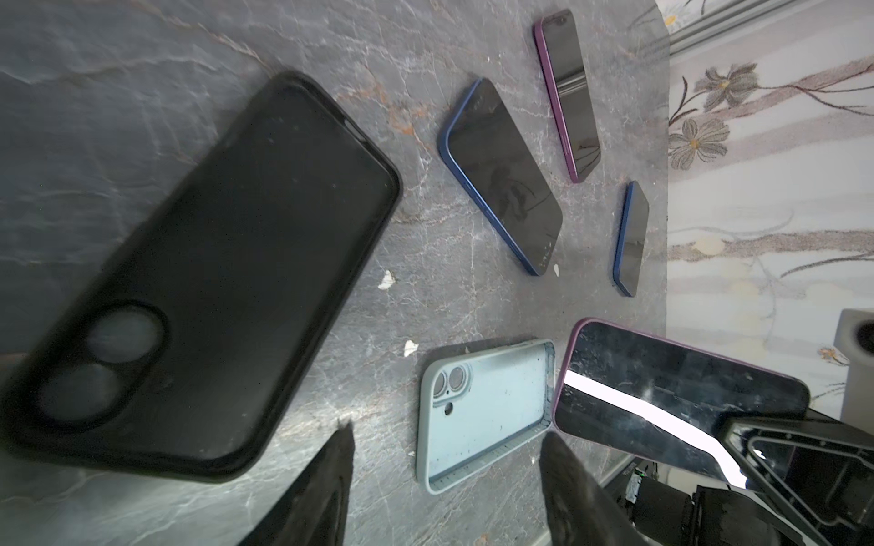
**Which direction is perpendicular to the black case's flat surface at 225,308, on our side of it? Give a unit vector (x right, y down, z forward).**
[0.66, 0.01, -0.75]

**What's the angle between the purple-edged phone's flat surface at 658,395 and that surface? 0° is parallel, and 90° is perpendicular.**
44°

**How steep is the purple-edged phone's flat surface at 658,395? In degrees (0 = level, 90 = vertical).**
43°

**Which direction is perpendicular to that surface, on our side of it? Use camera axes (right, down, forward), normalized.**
[-0.05, 0.05, -1.00]

